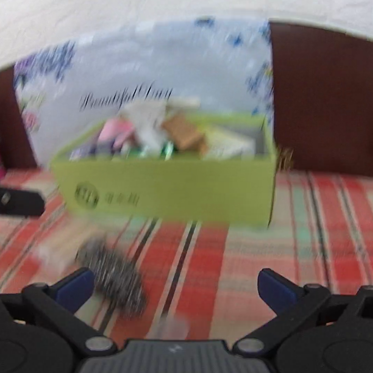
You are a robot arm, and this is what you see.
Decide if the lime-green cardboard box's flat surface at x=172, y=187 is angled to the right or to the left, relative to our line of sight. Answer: Left
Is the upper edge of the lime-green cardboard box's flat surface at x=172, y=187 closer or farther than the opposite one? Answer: Closer
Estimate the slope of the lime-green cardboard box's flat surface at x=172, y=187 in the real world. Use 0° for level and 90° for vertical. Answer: 90°
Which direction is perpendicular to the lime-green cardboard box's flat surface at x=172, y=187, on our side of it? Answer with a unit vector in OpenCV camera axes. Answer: x=-0.21, y=0.55, z=-0.81
